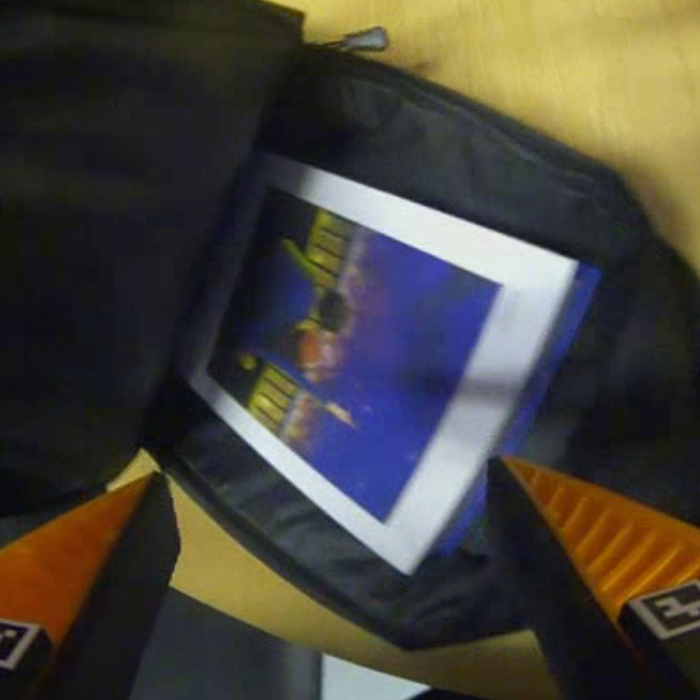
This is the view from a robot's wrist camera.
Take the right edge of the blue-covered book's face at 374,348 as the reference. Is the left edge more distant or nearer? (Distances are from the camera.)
More distant

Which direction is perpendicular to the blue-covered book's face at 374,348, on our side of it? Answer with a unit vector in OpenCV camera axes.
(-0.64, 0.09, -0.77)

